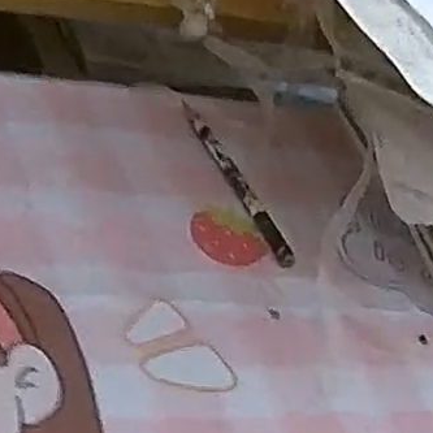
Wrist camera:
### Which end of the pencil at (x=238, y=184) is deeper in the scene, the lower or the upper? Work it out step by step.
Ends: upper (x=182, y=104); lower (x=291, y=267)
Axis, lower to upper (right, down, forward): x=-0.42, y=-0.63, z=0.65
Result: Upper

